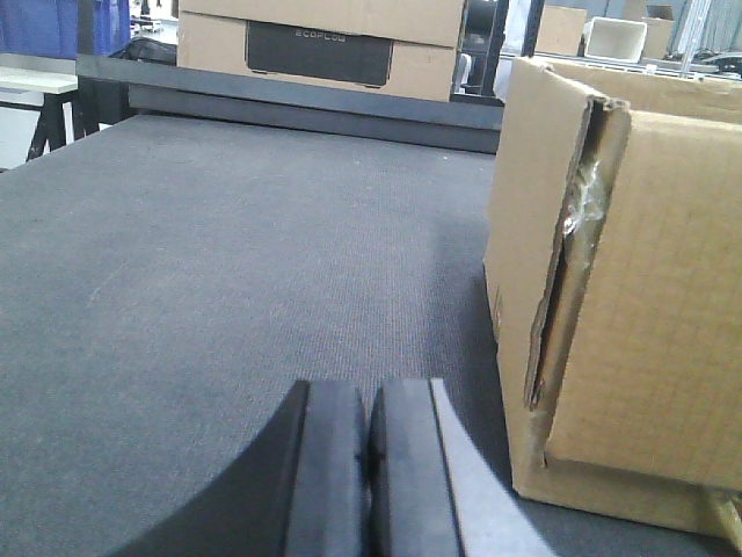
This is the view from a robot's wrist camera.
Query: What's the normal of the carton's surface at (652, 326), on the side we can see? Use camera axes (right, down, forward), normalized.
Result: [-0.13, 0.37, -0.92]
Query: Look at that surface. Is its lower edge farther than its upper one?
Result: Yes.
